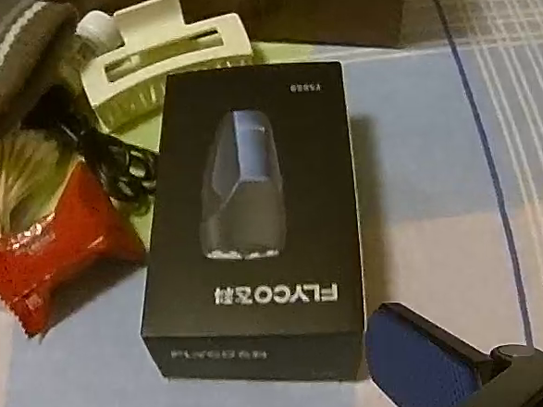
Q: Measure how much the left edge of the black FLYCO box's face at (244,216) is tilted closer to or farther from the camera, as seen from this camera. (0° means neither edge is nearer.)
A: 7 degrees farther from the camera
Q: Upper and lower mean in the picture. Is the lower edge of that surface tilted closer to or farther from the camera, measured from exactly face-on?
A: closer to the camera
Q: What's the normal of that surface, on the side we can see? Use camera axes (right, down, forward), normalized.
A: [-0.07, -0.52, -0.85]
